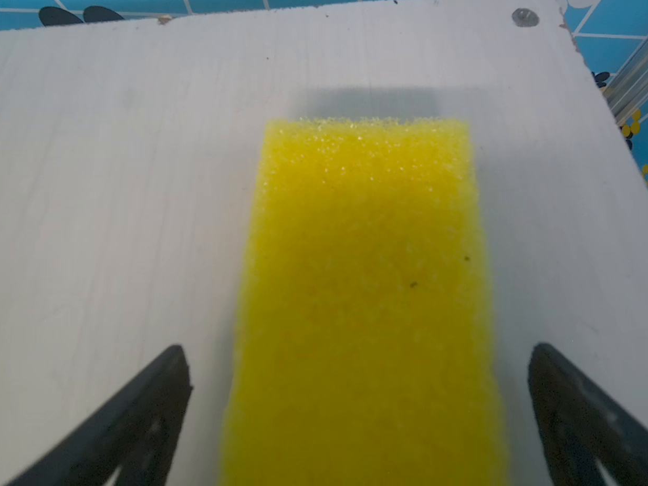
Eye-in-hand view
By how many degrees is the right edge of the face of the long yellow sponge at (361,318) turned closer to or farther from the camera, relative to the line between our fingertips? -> 2 deg closer
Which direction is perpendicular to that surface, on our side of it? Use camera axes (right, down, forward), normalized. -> [-0.12, -0.27, -0.95]
